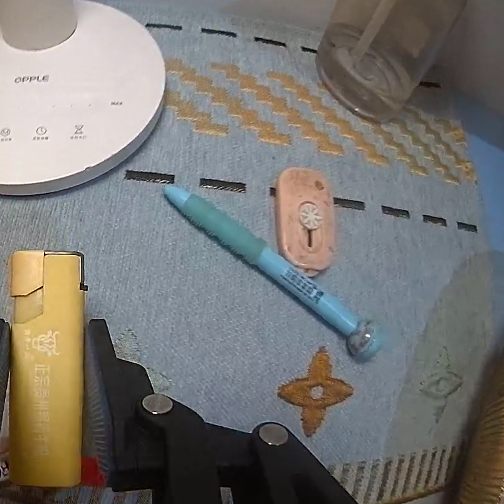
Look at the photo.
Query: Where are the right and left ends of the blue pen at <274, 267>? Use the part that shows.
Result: <377, 351> and <164, 188>
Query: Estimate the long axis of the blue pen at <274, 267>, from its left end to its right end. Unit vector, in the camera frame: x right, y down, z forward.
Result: (0.82, 0.57, 0.05)
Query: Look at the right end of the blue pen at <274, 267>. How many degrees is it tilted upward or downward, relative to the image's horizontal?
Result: 37° downward
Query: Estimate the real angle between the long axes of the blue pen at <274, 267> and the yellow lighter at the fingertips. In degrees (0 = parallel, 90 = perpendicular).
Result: 50°
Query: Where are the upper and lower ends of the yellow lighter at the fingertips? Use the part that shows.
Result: <51, 251> and <45, 488>
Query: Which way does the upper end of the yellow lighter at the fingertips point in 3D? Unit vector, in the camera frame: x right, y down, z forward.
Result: (-0.14, -0.96, 0.25)
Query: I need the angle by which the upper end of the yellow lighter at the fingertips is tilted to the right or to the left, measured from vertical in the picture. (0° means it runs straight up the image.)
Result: 1° to the right
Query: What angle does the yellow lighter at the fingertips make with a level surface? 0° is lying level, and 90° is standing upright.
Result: 2°
